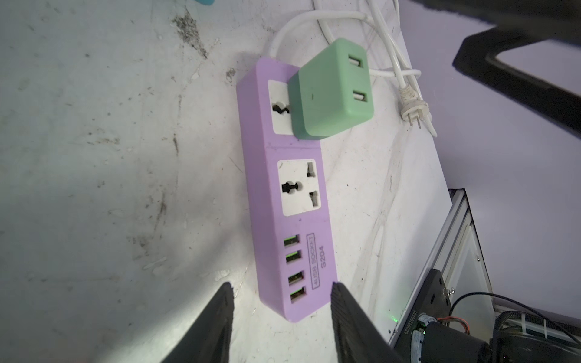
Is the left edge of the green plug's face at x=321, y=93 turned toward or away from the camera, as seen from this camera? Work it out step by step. Normal (right, down, forward): (-0.79, 0.09, -0.61)
Result: away from the camera
